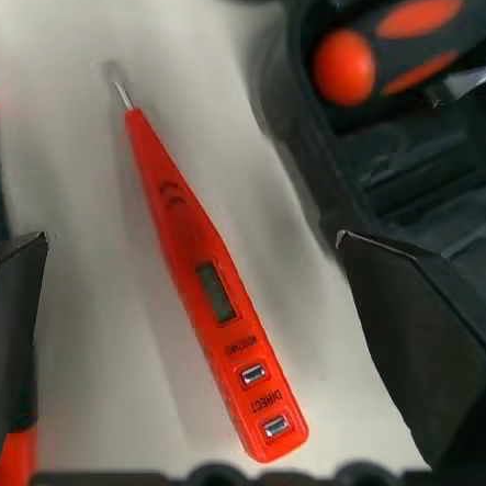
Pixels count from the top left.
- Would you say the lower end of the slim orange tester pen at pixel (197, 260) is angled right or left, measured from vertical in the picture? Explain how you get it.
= Ends: lower (287, 455); upper (116, 82)
Result: Right
